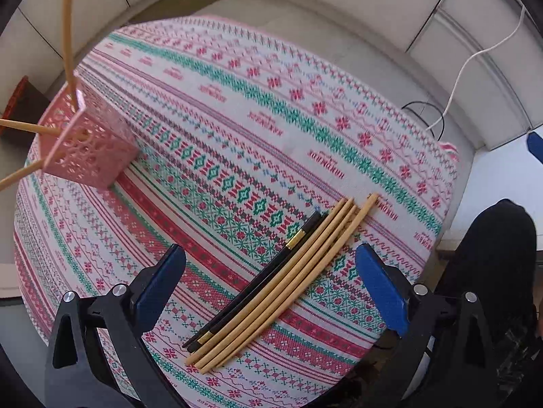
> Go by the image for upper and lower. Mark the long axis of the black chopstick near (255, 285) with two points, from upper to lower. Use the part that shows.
(320, 213) and (186, 350)
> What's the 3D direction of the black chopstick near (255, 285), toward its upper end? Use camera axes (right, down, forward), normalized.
x=0.67, y=-0.74, z=0.09
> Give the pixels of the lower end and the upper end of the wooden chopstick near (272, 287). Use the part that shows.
(186, 364) and (349, 197)
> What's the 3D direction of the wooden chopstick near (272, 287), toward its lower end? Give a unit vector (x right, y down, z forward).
x=-0.67, y=0.74, z=-0.10
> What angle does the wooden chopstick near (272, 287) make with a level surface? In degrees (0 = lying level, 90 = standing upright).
1 degree.
